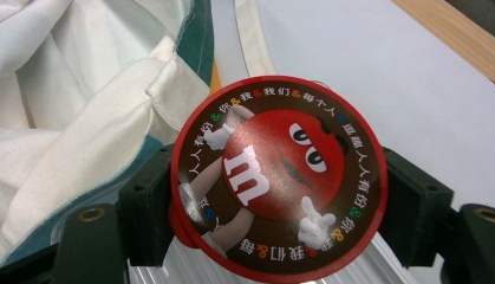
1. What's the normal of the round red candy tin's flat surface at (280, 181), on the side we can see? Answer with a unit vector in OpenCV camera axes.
x=0.01, y=-0.34, z=-0.94
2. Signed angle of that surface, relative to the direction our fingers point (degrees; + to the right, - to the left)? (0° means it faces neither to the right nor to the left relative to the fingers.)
1
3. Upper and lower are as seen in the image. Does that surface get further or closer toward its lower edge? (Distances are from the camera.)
closer
